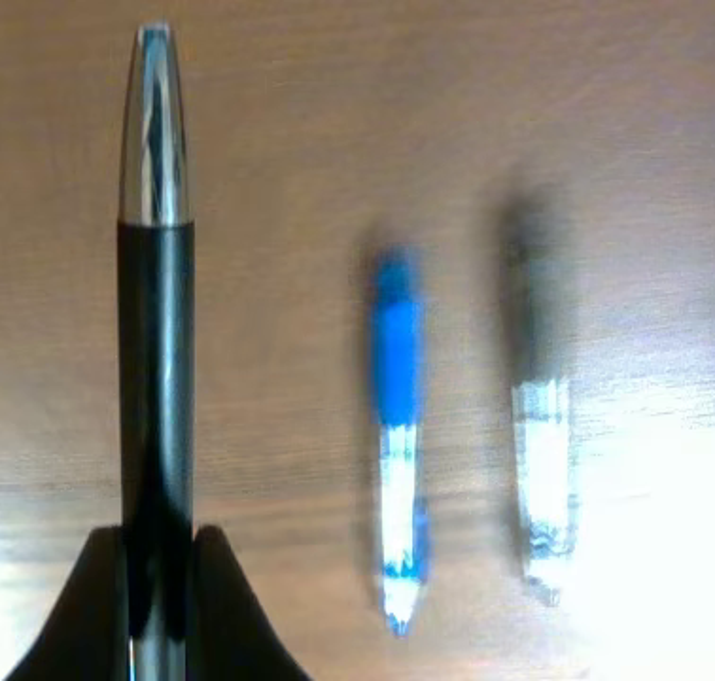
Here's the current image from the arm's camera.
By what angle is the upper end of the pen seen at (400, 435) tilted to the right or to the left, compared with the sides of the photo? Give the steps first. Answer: Ends: upper (396, 250); lower (404, 635)
Result: 1° left
